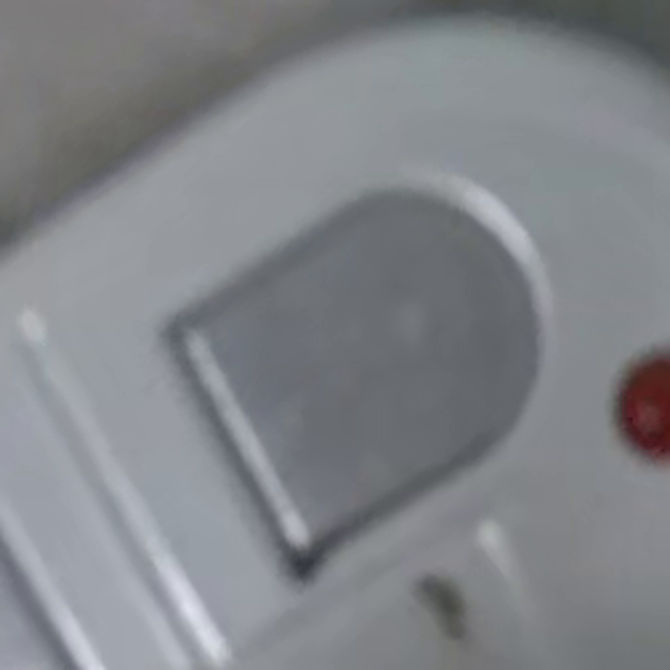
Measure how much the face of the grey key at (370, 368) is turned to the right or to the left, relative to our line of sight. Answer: 4° to the left
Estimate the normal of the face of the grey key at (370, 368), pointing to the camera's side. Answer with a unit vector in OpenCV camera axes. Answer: (-0.08, 0.01, -1.00)
